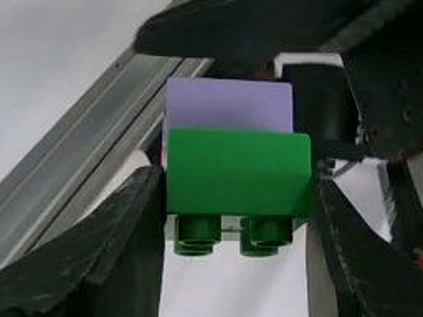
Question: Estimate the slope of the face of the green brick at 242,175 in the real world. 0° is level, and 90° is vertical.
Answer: 55 degrees.

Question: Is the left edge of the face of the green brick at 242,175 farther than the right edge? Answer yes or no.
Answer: No.

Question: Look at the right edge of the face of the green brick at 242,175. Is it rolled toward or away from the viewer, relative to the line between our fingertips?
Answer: Away.

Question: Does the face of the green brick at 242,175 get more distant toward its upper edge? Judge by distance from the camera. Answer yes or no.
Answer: Yes.

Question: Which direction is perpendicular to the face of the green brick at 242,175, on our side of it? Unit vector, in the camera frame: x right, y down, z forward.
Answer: [0.11, -0.25, -0.96]

